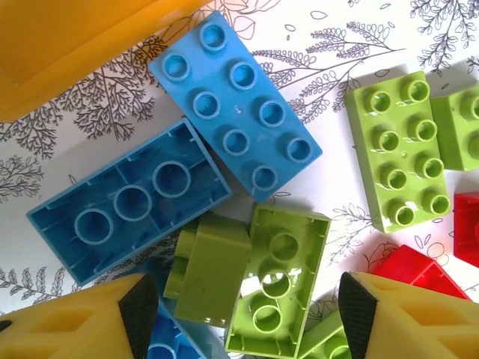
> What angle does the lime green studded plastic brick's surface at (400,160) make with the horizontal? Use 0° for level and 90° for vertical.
2 degrees
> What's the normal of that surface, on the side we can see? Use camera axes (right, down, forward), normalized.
x=0.05, y=0.13, z=-0.99
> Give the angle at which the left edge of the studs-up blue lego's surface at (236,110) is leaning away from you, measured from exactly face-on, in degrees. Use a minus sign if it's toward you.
-5
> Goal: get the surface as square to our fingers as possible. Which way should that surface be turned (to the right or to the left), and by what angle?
turn it to the left by 7 degrees
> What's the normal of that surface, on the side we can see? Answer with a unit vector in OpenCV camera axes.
x=0.09, y=0.12, z=-0.99
